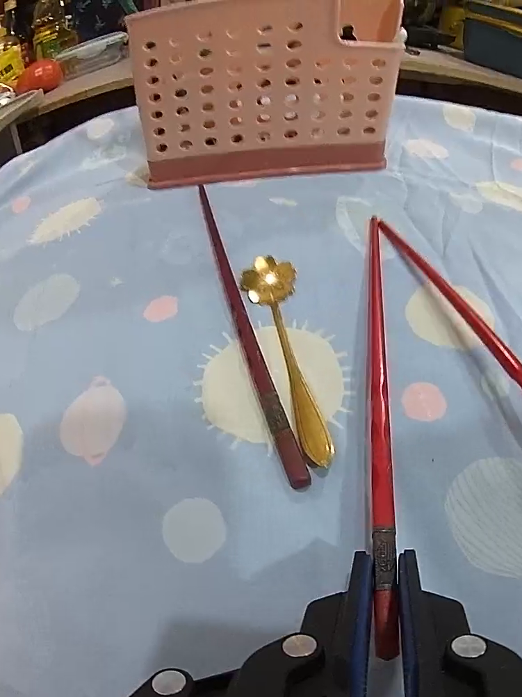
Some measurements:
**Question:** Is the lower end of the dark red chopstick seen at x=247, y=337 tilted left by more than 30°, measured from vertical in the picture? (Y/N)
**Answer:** N

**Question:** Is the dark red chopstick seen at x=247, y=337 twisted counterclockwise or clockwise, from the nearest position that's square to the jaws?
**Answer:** Counterclockwise

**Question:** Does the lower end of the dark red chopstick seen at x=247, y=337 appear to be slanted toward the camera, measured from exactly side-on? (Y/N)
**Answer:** Y

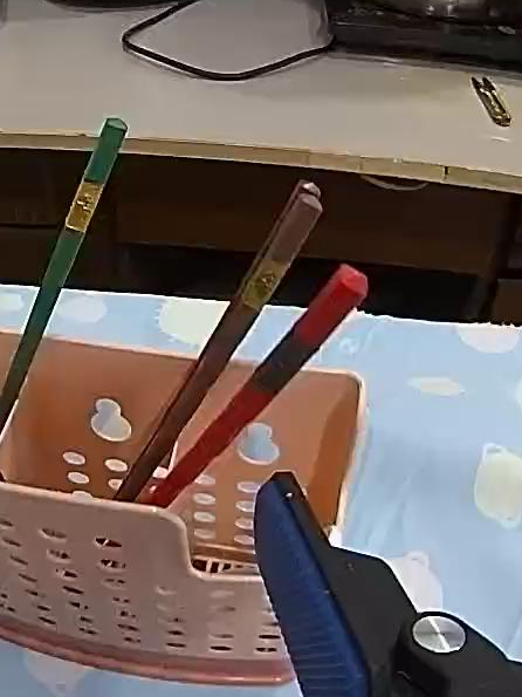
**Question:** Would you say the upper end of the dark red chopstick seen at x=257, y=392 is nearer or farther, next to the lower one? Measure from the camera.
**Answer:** Nearer

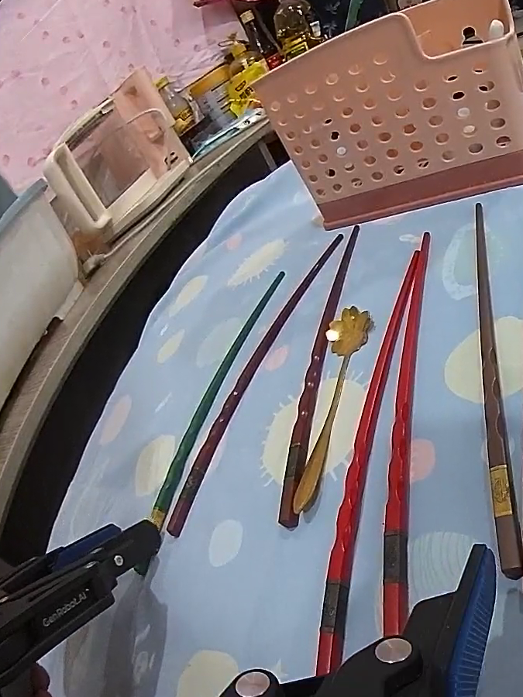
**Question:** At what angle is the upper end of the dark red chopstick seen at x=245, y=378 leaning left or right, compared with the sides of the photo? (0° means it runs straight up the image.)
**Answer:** Right by 30°

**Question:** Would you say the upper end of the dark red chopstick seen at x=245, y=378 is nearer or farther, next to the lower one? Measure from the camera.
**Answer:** Farther

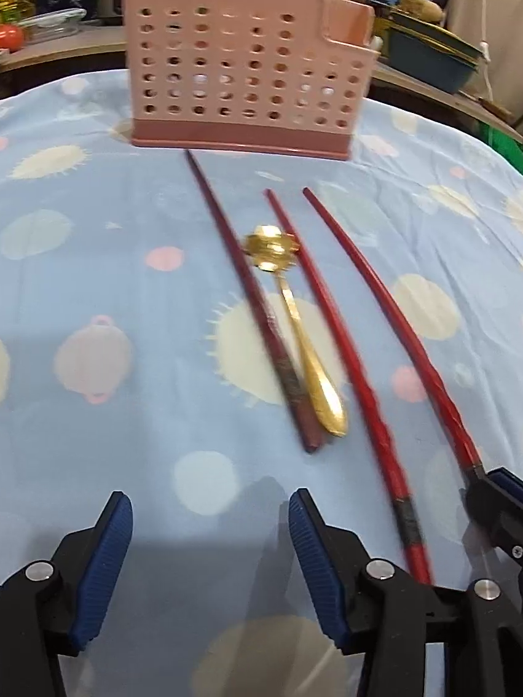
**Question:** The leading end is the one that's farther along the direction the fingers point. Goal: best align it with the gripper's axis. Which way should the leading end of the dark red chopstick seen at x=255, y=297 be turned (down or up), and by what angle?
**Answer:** Turn it down by 48°

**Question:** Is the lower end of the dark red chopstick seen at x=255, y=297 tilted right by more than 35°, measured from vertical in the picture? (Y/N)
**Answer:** N

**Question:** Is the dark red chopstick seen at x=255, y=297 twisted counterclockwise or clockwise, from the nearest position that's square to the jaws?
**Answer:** Counterclockwise

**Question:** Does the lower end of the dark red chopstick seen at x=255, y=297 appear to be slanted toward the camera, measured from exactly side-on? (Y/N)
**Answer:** Y

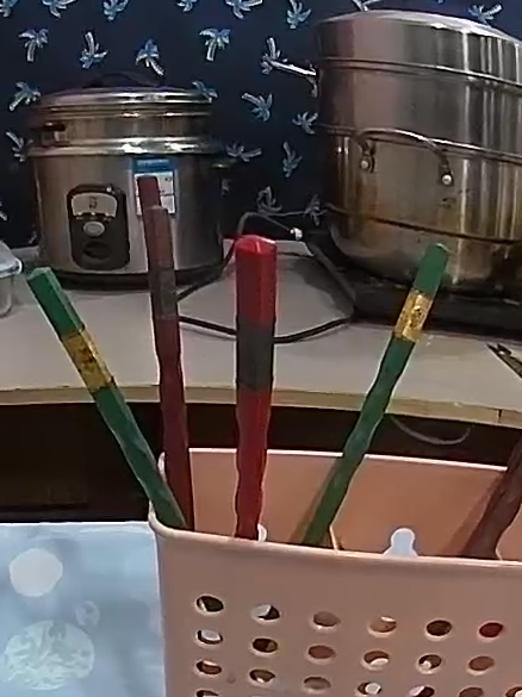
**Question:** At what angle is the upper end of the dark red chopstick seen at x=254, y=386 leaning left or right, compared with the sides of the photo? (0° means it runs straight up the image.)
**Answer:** Right by 2°

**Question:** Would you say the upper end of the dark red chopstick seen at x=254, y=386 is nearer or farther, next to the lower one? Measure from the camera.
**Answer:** Nearer

